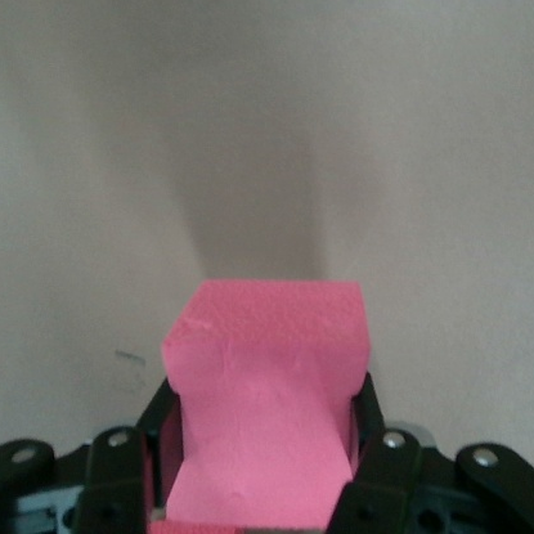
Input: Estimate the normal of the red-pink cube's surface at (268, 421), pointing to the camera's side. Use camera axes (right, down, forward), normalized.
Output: x=-0.06, y=0.27, z=-0.96
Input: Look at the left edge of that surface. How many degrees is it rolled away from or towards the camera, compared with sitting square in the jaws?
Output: 0 degrees
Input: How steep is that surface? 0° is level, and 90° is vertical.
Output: 12 degrees
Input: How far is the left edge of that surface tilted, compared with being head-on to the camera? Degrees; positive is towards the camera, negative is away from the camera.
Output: -4
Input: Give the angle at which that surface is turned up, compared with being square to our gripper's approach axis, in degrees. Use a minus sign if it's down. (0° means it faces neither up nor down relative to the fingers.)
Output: -7
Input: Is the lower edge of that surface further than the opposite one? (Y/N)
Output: Y
